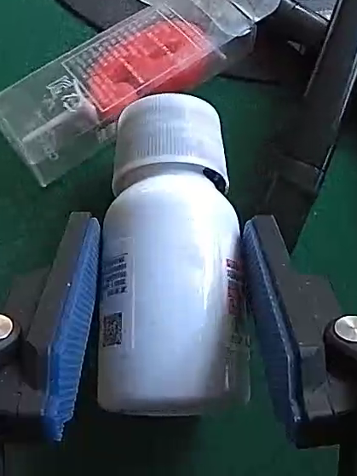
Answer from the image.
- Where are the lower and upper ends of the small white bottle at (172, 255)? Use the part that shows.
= (170, 415) and (174, 94)
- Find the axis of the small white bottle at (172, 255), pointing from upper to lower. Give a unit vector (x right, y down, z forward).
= (0.00, 0.89, -0.46)
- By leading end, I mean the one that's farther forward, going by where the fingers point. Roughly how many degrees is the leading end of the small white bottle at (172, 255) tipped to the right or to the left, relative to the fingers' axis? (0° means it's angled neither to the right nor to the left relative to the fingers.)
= Right by 1°
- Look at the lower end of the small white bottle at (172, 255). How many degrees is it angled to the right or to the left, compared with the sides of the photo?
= Left by 1°
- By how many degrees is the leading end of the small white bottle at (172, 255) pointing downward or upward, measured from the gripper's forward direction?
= Up by 33°
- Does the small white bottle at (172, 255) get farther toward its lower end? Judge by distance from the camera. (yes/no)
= No
